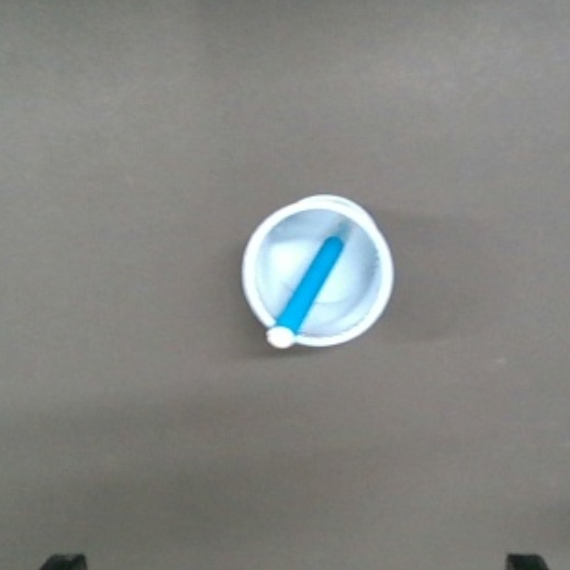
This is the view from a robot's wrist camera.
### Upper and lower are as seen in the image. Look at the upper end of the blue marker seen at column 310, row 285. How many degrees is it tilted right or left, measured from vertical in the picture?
30 deg right

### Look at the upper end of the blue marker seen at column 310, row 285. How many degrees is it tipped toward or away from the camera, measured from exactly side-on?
42 deg away

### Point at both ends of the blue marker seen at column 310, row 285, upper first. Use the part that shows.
column 346, row 223 and column 275, row 347

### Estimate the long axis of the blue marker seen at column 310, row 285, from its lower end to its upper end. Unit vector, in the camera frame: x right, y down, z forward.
[0.39, -0.65, 0.65]

